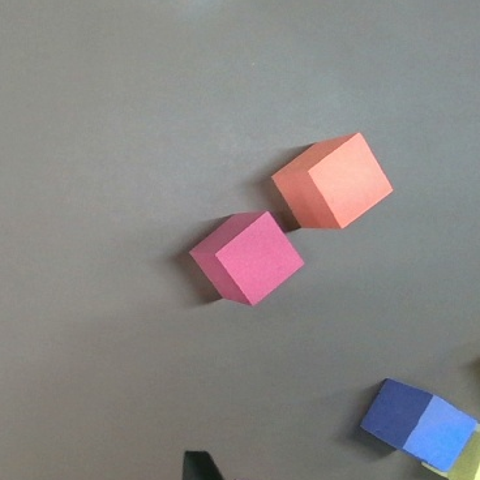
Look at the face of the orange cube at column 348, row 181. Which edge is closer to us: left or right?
Left
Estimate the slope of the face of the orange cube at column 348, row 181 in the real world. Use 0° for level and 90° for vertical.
1°
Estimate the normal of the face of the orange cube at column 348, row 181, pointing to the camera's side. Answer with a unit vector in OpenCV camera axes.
x=0.45, y=0.02, z=-0.89
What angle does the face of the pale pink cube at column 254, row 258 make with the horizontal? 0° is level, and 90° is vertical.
0°
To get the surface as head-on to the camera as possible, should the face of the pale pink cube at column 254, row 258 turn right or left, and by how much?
Turn it 28° left
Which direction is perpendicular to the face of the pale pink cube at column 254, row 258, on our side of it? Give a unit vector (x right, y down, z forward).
x=0.44, y=0.03, z=-0.90
